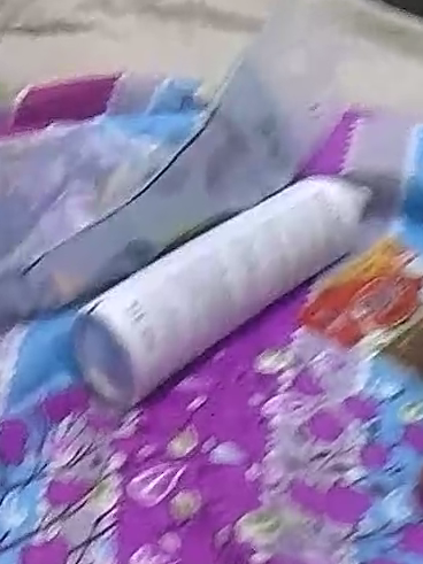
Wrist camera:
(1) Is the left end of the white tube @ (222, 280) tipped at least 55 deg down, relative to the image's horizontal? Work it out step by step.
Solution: Ends: left (84, 381); right (368, 190)
Result: No
